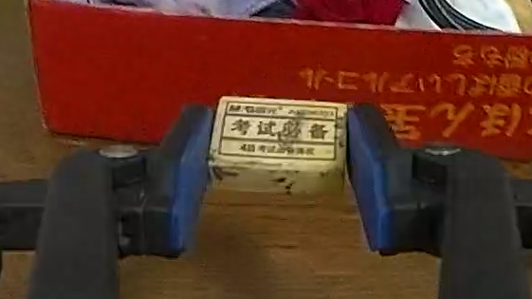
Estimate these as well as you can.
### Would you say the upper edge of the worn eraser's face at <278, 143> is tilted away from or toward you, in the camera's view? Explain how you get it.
Normal (right, down, forward): x=-0.04, y=-0.65, z=-0.76
Result: away from me

